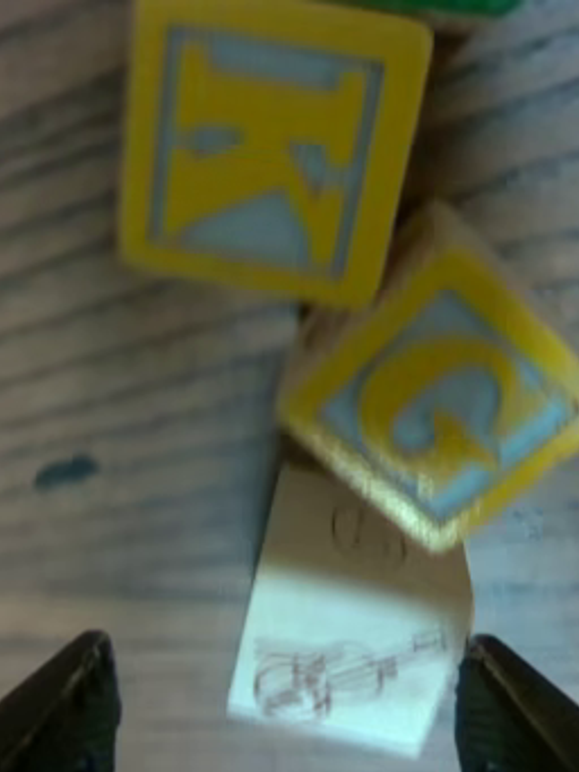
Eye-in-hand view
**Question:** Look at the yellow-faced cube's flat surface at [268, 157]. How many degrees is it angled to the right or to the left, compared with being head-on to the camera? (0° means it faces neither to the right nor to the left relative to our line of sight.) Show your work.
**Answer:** Normal (right, down, forward): [-0.10, 0.38, -0.92]
Result: to the left by 7°

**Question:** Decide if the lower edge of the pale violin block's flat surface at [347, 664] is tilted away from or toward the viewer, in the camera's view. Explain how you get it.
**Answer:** Normal (right, down, forward): [-0.10, 0.36, -0.93]
Result: away from the viewer

